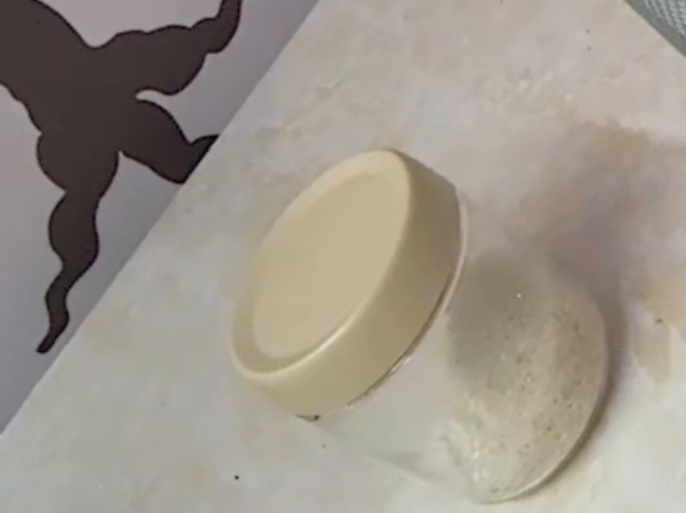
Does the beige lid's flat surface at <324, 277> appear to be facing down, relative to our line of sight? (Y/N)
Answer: N
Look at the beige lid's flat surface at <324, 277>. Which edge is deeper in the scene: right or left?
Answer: The left edge.
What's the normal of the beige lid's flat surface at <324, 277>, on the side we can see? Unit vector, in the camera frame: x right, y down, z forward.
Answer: x=-0.72, y=-0.45, z=-0.52
